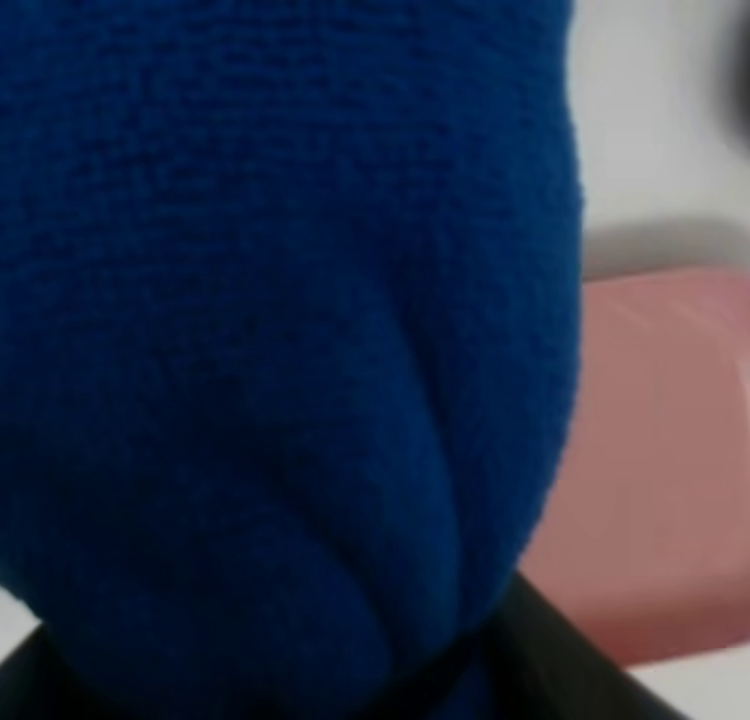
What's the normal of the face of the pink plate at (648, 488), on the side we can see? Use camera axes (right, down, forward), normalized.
x=0.15, y=0.24, z=-0.96
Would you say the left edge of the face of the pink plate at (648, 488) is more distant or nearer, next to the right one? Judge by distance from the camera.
Nearer.
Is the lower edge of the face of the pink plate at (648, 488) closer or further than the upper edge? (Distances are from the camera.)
Further.
